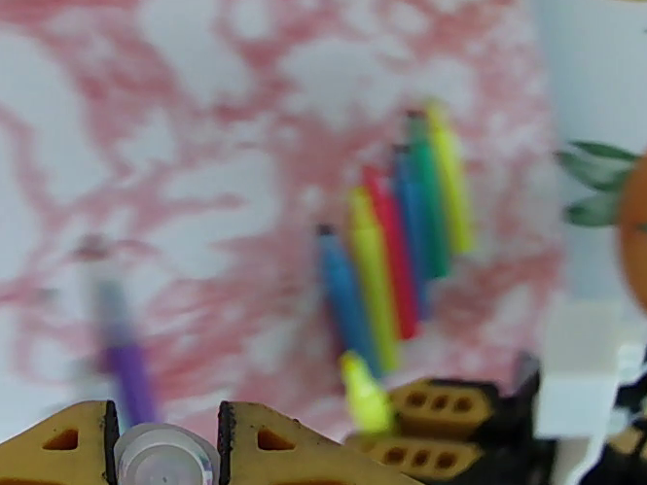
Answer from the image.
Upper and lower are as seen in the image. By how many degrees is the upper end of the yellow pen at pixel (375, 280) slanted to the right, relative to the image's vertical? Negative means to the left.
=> -11
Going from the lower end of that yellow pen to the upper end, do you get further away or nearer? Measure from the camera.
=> nearer
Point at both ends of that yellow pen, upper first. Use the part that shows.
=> (356, 188) and (390, 371)
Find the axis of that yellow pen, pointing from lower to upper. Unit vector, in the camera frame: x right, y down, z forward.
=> [-0.22, -0.96, -0.17]
